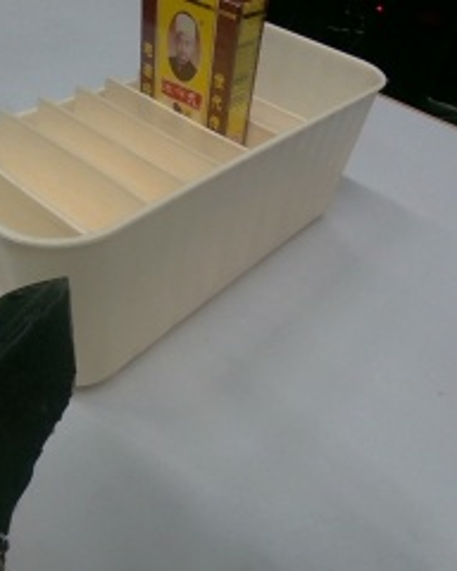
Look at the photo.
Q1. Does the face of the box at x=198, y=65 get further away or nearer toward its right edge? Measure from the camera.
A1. nearer

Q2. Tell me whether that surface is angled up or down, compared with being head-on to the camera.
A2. down

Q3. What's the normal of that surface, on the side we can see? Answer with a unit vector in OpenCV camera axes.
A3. x=-0.57, y=0.50, z=-0.65

